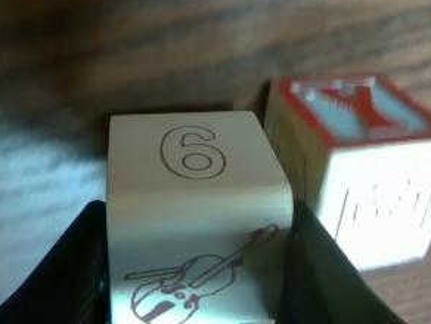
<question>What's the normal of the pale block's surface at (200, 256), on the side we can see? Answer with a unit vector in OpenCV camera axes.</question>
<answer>x=0.18, y=0.49, z=-0.85</answer>
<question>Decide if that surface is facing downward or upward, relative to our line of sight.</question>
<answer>Down</answer>
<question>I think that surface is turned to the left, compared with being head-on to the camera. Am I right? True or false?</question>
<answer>False</answer>
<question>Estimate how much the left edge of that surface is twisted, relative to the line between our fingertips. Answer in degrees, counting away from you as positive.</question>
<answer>-8</answer>
